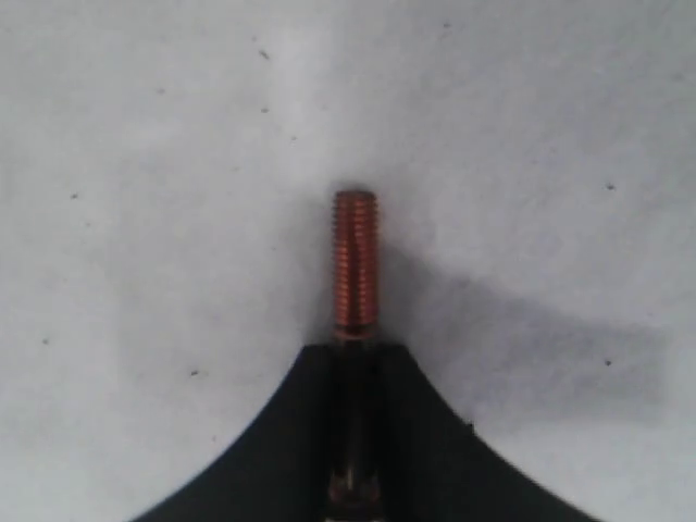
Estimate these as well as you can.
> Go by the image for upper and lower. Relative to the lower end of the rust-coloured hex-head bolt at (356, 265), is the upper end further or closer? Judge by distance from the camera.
Closer
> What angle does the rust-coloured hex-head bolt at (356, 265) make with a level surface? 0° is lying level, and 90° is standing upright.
6 degrees
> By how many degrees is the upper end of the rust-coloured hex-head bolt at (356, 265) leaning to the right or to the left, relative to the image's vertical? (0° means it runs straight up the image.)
To the left by 1 degree
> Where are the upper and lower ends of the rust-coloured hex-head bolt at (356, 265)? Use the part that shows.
(354, 190) and (357, 340)
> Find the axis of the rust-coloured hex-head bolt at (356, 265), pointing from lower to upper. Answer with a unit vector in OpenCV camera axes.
[-0.02, -0.98, -0.19]
